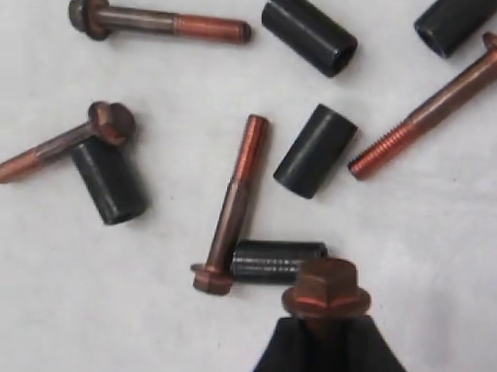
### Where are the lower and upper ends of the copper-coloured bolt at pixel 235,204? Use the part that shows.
208,293 and 260,116

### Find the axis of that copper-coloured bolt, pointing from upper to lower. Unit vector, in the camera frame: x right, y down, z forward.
(-0.28, 0.96, -0.02)

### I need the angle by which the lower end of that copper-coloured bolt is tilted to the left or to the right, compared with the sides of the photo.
16 degrees to the left

